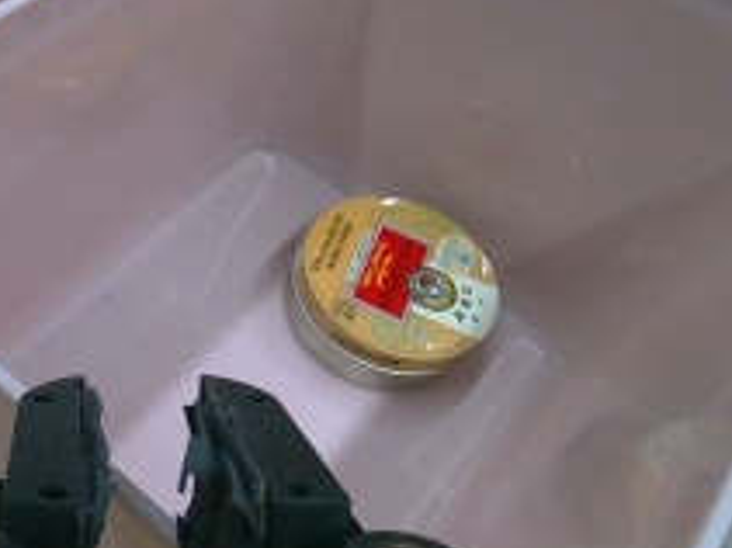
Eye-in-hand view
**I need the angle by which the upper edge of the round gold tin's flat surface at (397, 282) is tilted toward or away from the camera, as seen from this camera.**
away by 36 degrees

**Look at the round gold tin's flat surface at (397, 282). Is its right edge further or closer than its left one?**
further

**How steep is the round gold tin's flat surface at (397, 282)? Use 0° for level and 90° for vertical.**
3 degrees

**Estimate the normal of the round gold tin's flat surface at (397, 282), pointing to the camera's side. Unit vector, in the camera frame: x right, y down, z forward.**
[0.35, -0.56, -0.76]

